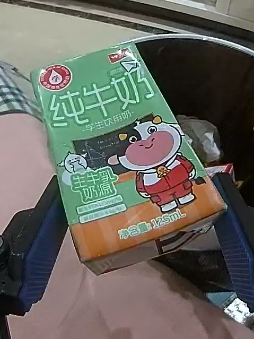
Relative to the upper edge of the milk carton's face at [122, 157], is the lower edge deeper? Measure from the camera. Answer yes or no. no
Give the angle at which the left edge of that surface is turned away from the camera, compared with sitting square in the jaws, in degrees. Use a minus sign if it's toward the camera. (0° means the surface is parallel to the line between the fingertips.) 2
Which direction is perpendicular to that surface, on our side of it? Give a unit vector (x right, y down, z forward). x=-0.06, y=-0.44, z=-0.90
